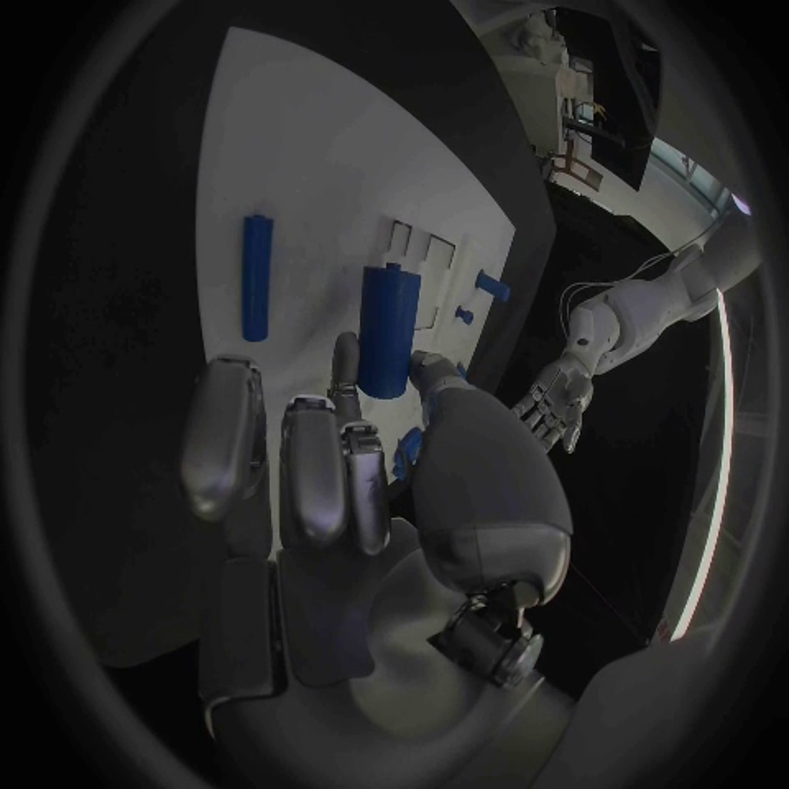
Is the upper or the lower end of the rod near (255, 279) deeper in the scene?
Lower

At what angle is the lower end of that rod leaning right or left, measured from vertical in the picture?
1 deg left

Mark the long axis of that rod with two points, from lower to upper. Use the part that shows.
(255, 341) and (258, 215)

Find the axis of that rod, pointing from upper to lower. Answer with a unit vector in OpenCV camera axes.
x=-0.26, y=0.81, z=0.52

